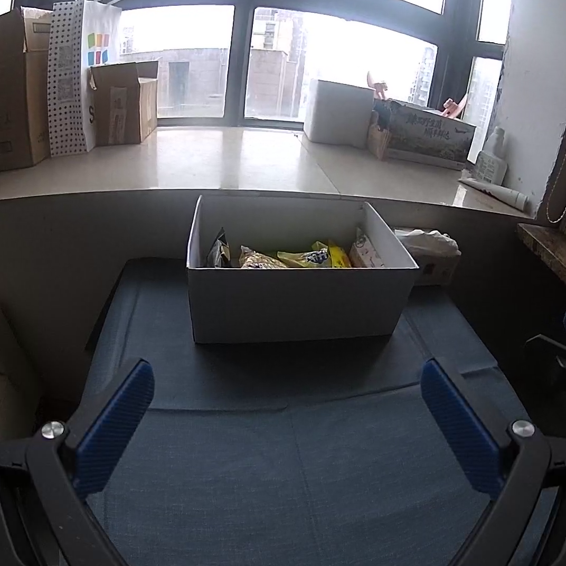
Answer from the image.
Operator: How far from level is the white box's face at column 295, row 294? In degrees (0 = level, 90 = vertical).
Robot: 89 degrees.
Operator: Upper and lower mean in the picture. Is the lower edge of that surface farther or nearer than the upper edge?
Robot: Farther.
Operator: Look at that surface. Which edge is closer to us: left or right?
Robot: The left edge.
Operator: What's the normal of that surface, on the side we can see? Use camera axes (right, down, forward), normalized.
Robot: [0.15, 0.61, -0.78]
